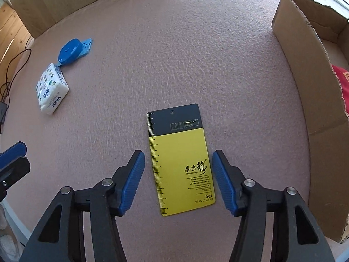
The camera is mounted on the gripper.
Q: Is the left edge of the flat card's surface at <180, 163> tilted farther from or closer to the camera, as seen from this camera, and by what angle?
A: Farther by 8 degrees.
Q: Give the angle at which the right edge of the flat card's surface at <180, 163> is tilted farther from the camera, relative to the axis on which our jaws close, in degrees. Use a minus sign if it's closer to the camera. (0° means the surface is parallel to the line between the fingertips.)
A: -9
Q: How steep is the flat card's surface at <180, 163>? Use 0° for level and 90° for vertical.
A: 1 degree.
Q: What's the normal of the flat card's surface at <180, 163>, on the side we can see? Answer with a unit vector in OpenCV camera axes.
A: x=-0.17, y=-0.17, z=-0.97
